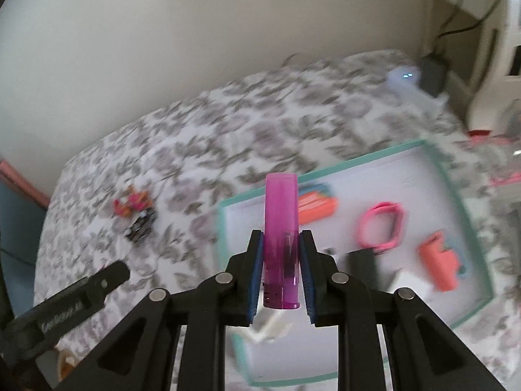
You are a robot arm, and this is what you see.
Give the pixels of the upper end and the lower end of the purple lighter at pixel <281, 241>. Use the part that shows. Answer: <280, 173> and <282, 309>
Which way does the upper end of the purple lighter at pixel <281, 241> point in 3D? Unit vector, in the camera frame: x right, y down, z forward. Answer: [0.01, -0.97, 0.25]
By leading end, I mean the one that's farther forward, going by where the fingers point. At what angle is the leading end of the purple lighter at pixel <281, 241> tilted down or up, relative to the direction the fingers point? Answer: 57 degrees up.
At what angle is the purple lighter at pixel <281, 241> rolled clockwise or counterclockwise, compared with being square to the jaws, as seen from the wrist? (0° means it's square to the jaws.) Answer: 1 degree counterclockwise.
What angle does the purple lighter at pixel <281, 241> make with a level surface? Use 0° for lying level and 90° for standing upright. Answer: 12 degrees.
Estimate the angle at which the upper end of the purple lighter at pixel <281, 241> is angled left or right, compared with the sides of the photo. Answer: 1 degree left.
